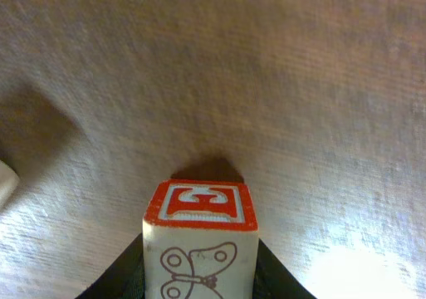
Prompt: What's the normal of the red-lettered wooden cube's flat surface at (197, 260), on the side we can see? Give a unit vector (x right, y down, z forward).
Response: x=0.01, y=0.29, z=-0.96

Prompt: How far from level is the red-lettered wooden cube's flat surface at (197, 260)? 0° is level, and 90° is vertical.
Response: 3 degrees.

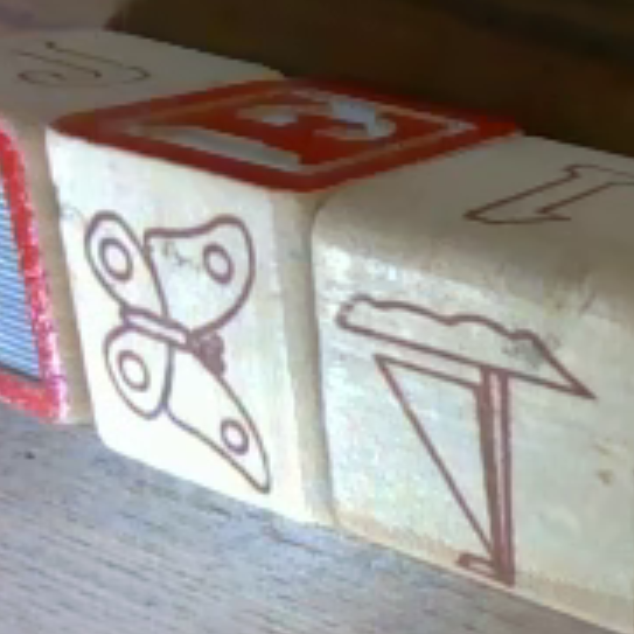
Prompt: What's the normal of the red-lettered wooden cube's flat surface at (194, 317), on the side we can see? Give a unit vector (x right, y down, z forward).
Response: x=-0.69, y=0.31, z=-0.65

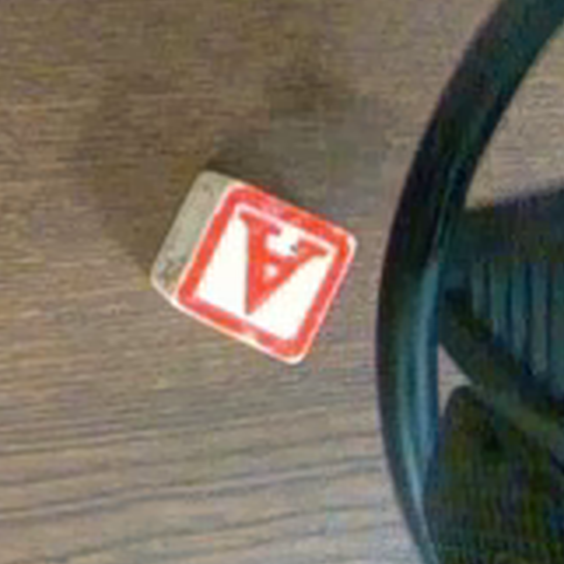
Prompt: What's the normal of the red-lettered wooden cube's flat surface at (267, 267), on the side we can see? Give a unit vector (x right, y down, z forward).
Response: x=0.26, y=0.16, z=-0.95

